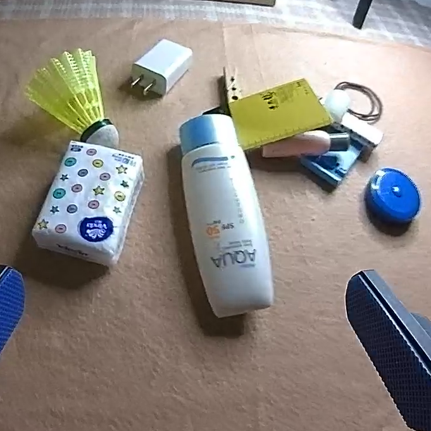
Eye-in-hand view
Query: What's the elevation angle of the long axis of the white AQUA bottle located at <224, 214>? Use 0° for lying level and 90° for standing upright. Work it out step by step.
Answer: Ends: upper <200, 115>; lower <246, 312>
Axis, lower to upper (right, down, forward): x=-0.20, y=-0.89, z=0.40
Up: x=0.15, y=-0.47, z=-0.87
Result: 3°
